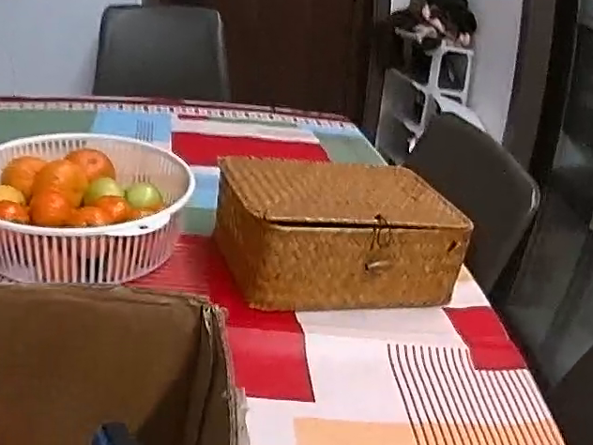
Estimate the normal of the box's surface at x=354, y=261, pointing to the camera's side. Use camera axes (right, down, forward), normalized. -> [0.35, 0.43, -0.83]
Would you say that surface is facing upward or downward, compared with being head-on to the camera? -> Down.
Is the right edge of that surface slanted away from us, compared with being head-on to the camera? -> Yes.
